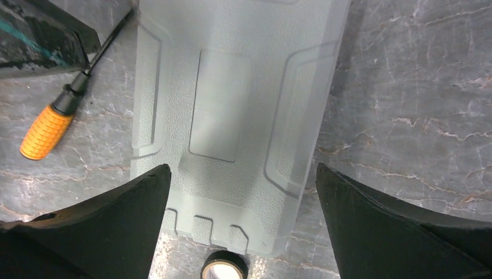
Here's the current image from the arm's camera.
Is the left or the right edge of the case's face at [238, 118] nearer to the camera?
right
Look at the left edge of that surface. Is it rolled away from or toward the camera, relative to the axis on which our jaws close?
away
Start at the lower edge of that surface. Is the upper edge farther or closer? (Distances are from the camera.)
closer
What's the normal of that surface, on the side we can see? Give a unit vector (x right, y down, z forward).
(-0.17, 0.23, -0.96)
